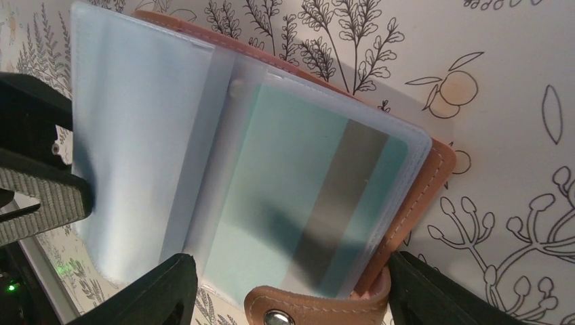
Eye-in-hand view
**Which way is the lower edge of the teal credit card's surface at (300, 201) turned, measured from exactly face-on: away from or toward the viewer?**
Away from the viewer.

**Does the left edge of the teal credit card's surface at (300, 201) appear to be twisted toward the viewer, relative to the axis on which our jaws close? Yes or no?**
No.

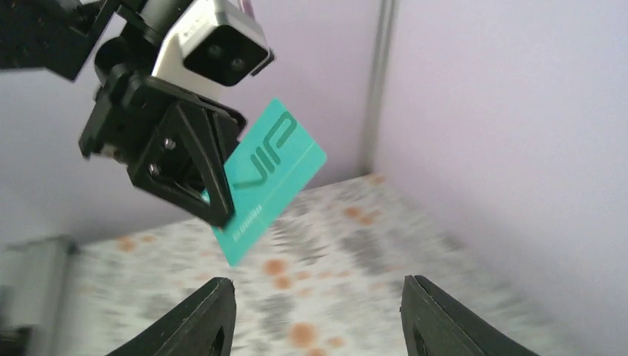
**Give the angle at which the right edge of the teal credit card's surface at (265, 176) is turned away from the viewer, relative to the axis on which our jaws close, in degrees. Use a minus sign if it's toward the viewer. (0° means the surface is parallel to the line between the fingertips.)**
-31

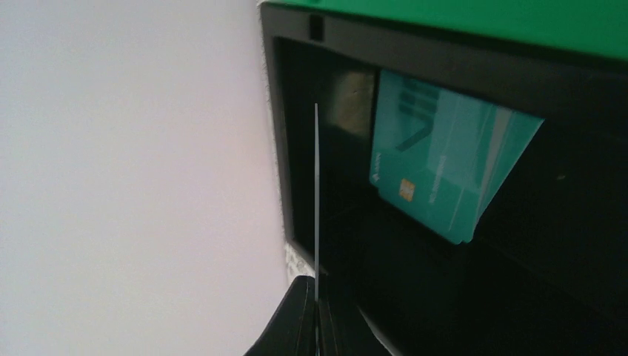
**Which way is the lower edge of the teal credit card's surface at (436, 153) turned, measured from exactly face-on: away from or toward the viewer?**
Away from the viewer.

